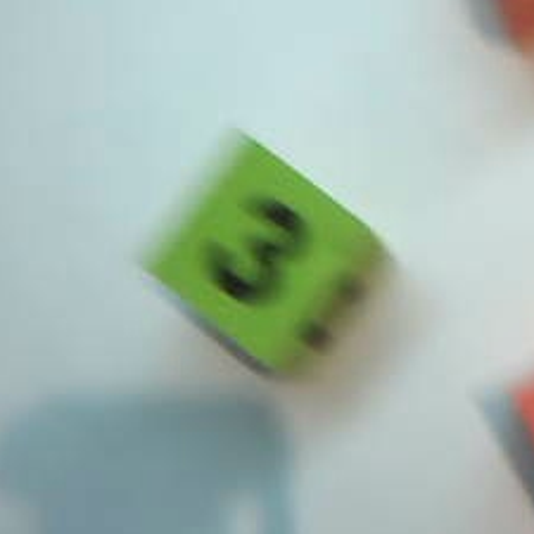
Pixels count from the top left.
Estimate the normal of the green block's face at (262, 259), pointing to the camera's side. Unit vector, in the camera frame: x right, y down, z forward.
[-0.21, -0.12, -0.97]

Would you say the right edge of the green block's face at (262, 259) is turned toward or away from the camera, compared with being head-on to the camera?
toward

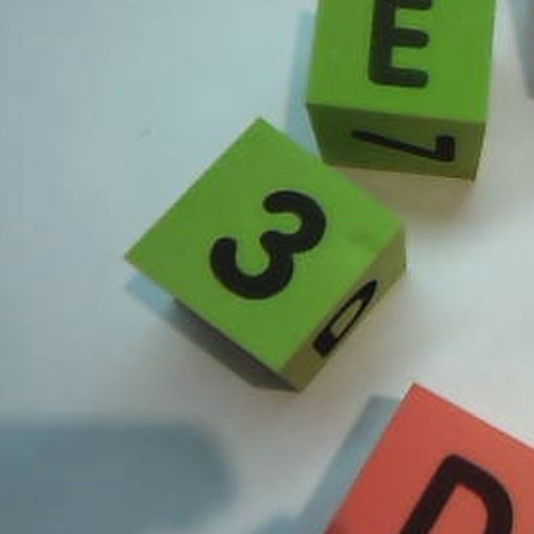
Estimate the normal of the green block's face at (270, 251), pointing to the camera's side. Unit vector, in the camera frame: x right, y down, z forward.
[-0.15, -0.24, -0.96]

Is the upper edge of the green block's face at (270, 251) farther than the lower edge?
yes

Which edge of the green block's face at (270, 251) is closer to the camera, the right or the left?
right

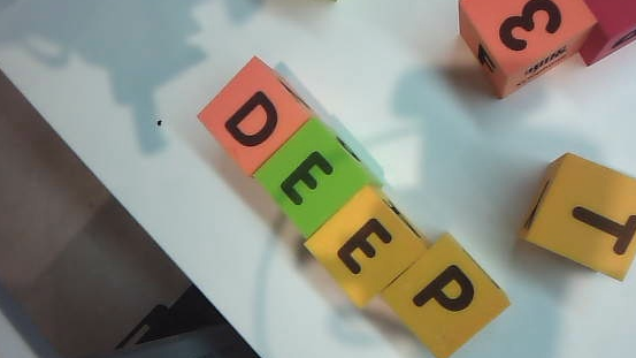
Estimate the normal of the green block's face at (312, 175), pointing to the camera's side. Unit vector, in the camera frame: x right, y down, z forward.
[-0.27, -0.07, -0.96]

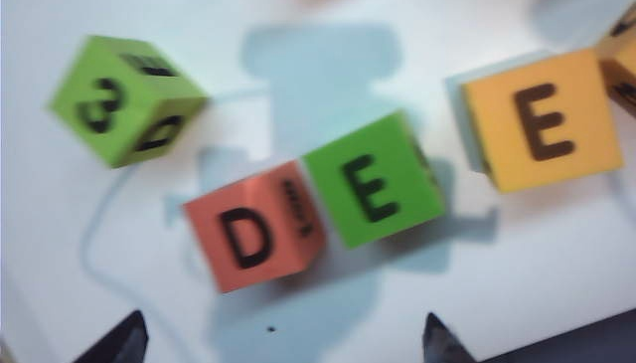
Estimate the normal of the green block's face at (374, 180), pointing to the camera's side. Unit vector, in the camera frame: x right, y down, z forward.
[-0.25, 0.23, -0.94]

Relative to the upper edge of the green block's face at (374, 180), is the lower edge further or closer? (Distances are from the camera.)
further

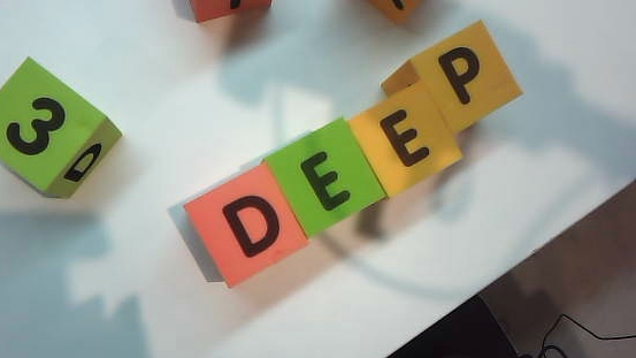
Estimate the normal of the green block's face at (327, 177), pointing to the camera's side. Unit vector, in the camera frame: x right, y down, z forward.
[0.21, -0.11, -0.97]

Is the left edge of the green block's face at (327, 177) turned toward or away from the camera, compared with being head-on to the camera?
toward

